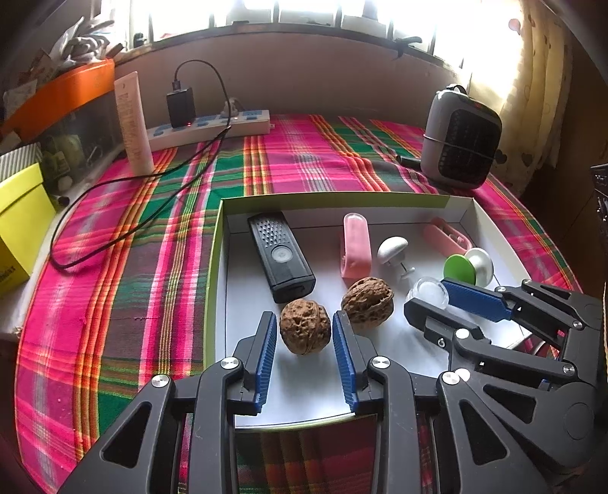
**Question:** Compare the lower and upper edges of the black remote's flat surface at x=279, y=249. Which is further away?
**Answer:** the upper edge

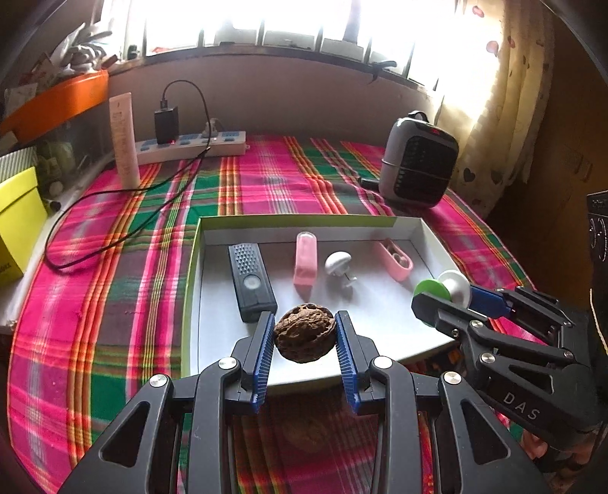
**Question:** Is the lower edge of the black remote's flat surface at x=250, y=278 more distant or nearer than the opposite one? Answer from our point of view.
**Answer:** nearer

